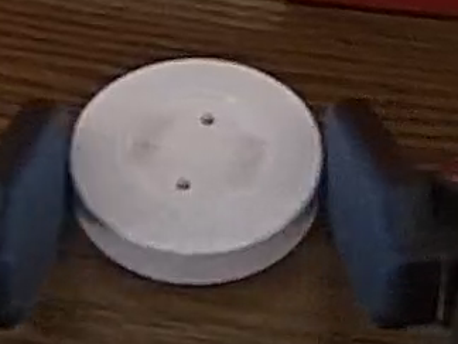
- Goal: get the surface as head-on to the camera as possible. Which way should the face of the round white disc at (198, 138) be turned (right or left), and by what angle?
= Turn it 2° right
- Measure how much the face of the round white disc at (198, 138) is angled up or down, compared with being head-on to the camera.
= 36° up
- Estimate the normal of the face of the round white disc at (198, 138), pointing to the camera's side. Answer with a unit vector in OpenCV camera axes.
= [0.00, -0.57, -0.82]
